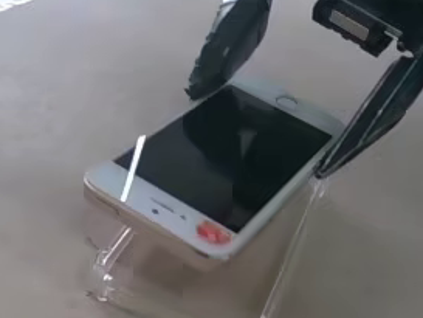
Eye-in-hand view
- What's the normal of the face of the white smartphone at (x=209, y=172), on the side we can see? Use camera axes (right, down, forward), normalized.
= (0.24, -0.83, -0.50)
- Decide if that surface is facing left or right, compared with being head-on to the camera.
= right
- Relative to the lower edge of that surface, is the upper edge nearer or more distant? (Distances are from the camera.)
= more distant
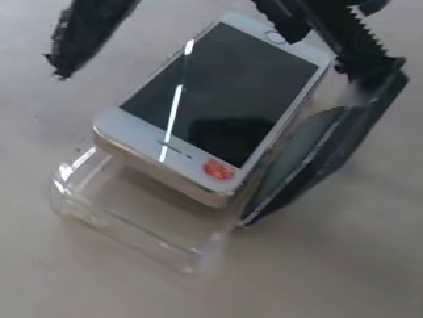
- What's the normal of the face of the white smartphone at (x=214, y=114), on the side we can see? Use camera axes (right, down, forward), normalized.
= (0.19, -0.78, -0.60)
